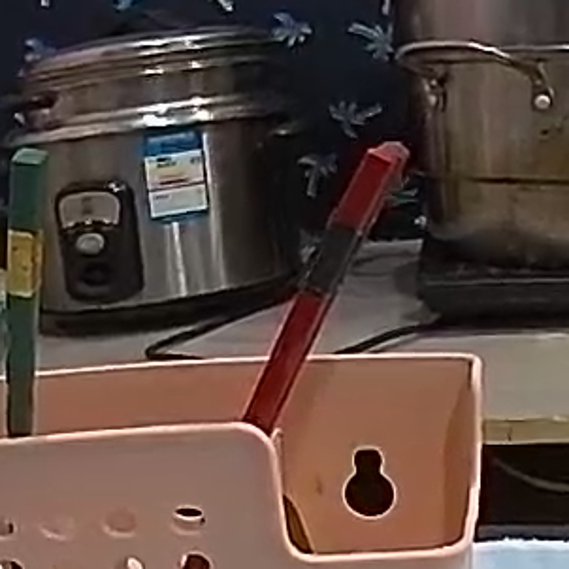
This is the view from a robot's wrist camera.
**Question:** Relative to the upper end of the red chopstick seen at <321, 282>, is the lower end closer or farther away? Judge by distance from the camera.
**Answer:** farther away

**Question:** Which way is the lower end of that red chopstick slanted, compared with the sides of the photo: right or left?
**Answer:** left

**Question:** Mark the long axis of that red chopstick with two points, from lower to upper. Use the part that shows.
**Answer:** <255, 428> and <390, 140>

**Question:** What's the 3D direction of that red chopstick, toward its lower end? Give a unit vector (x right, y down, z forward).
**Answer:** x=-0.36, y=0.87, z=0.33

